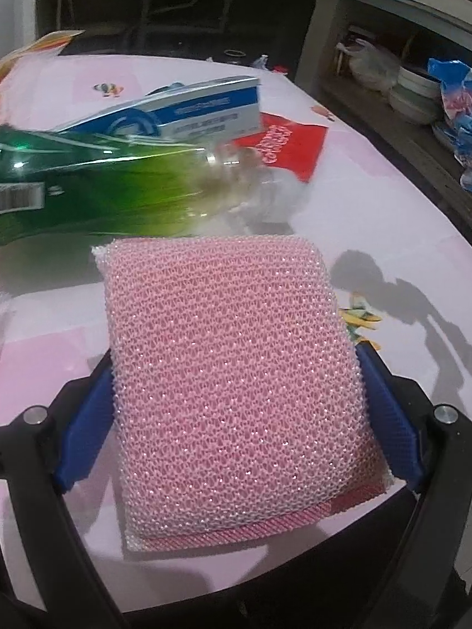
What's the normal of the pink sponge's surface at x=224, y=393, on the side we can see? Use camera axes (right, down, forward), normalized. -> x=0.10, y=-0.38, z=-0.92
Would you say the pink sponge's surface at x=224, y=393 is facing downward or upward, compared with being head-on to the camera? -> up
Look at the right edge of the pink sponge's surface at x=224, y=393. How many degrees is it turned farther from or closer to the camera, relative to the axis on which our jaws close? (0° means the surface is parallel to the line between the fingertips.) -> farther by 6 deg
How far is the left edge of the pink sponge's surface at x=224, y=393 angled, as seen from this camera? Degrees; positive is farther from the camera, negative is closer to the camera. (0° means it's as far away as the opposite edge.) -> -4
